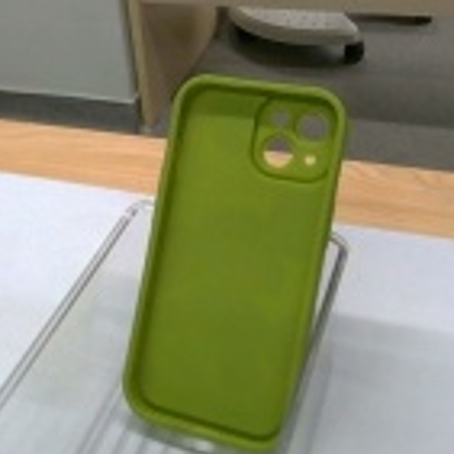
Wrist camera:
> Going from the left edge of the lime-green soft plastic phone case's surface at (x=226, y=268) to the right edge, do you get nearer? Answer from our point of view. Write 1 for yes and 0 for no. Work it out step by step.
Normal (right, down, forward): [-0.23, -0.03, -0.97]
Result: 1
